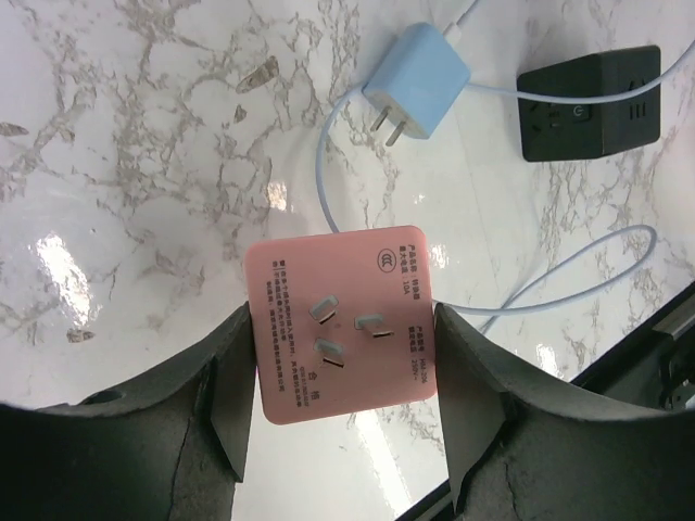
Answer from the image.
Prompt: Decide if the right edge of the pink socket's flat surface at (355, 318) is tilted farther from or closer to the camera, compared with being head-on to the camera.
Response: farther

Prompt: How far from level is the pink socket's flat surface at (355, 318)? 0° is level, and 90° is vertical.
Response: 18°

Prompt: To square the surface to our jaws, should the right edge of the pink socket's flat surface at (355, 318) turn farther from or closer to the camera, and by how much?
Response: turn it 10° closer to the camera

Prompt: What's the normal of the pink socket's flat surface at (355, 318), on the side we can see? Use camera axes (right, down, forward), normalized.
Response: (0.16, 0.04, -0.99)

